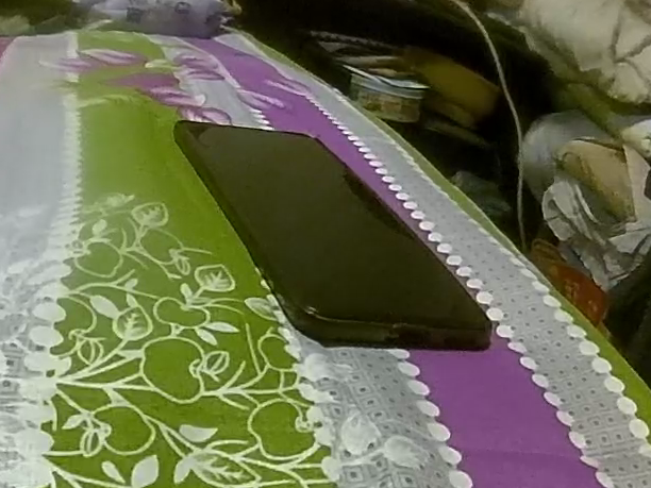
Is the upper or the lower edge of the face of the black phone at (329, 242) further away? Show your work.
Normal (right, down, forward): x=0.26, y=-0.86, z=-0.43
Result: upper
